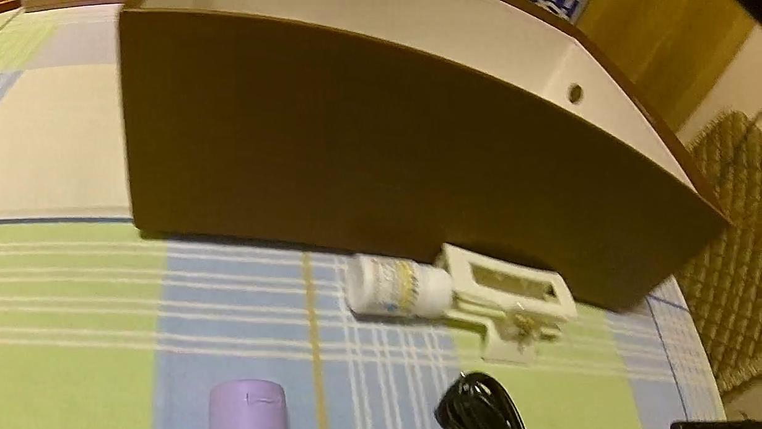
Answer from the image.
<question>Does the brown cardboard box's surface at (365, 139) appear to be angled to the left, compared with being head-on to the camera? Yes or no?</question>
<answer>No.</answer>
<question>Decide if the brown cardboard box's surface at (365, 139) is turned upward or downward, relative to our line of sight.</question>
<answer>Down.</answer>
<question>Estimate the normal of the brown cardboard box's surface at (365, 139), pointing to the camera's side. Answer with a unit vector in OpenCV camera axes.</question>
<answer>[0.12, 0.73, -0.68]</answer>
